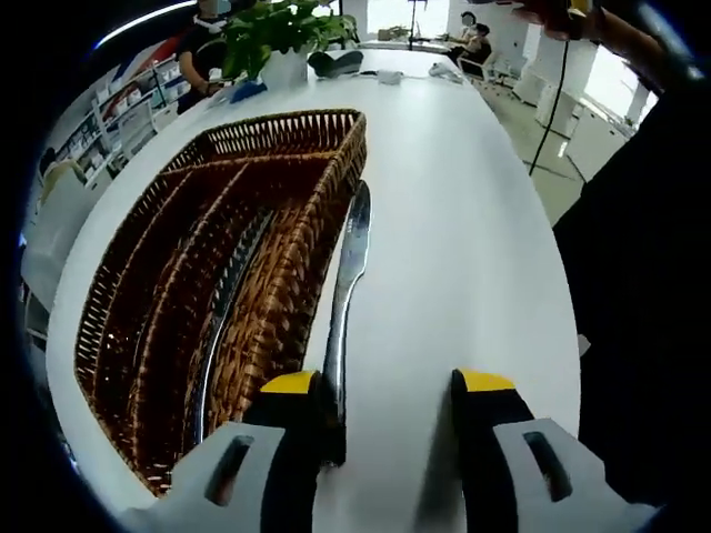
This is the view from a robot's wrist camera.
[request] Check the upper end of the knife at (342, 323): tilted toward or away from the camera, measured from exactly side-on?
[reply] Away from the camera.
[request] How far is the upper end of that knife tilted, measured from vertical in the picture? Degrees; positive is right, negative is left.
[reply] 7
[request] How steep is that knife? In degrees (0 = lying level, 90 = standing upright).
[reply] 1 degree.
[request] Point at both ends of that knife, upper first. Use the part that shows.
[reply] (362, 181) and (330, 464)
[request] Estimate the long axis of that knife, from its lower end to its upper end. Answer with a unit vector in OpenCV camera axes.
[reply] (0.10, -0.84, 0.53)
